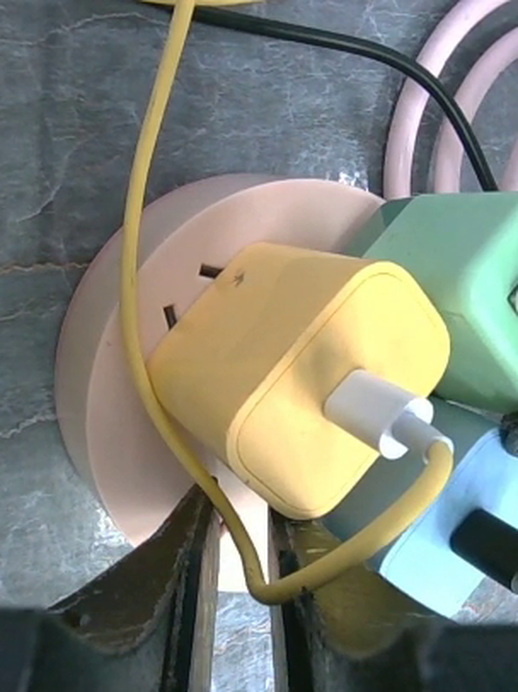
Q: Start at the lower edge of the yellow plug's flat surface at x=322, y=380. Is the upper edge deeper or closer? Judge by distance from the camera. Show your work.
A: Normal (right, down, forward): x=0.41, y=0.16, z=-0.90
Result: closer
